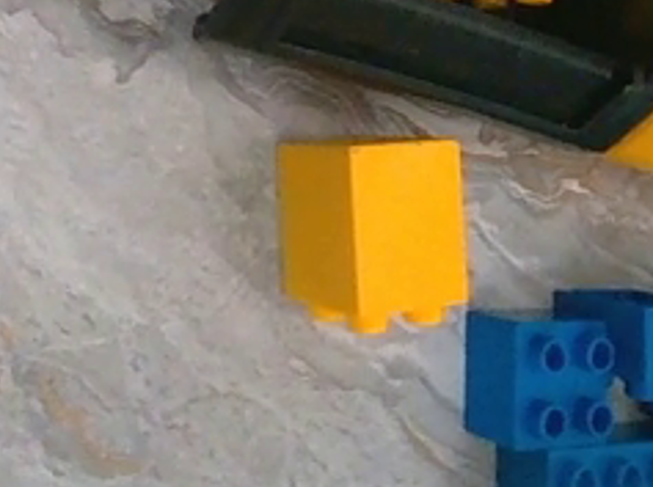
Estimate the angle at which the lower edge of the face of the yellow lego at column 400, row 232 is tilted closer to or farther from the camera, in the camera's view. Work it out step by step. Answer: Normal (right, down, forward): [0.55, 0.10, -0.83]
Result: 6 degrees farther
